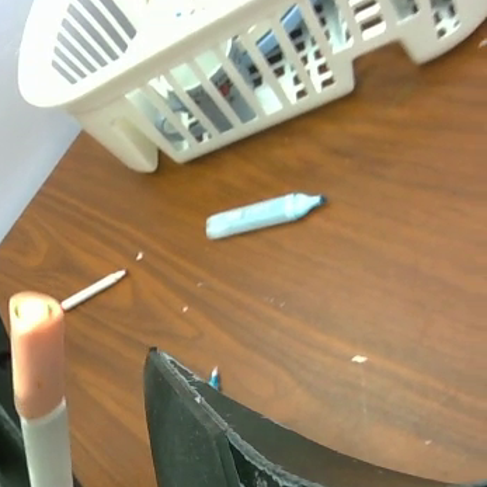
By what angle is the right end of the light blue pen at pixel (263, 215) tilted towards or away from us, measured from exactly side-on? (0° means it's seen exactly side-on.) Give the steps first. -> Ends: right (325, 199); left (205, 229)
Axis, left to right (right, down, forward): [0.93, -0.21, -0.31]
Result: 16° towards
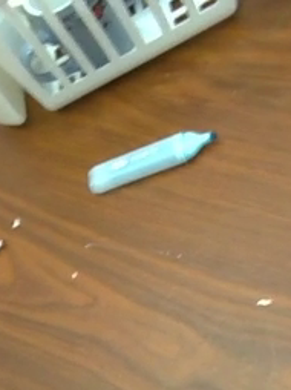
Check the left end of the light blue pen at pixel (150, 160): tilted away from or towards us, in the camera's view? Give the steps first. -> Ends: left (87, 184); right (215, 136)
Axis, right to left (right, down, forward): [-0.92, 0.30, 0.25]
Result: away
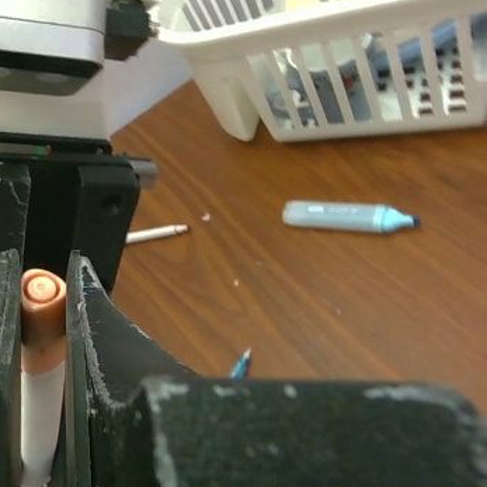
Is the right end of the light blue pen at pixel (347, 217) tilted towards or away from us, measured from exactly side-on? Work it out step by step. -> Ends: right (418, 223); left (282, 211)
Axis, left to right (right, down, forward): [0.91, 0.11, -0.40]
Result: towards
